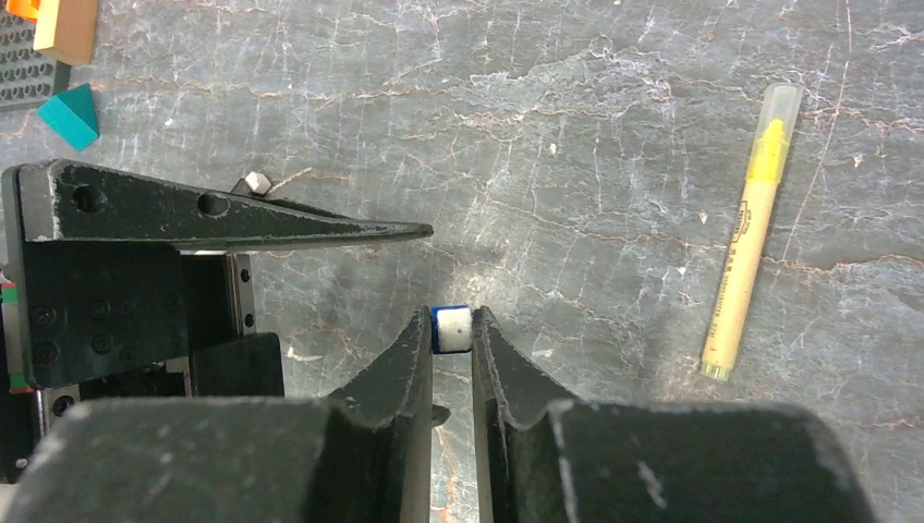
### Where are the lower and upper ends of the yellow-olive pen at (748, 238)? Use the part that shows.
(713, 378) and (784, 84)

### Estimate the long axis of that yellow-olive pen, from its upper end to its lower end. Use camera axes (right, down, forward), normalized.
[-0.25, 0.97, -0.02]

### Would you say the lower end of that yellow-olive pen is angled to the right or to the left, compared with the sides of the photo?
Left.

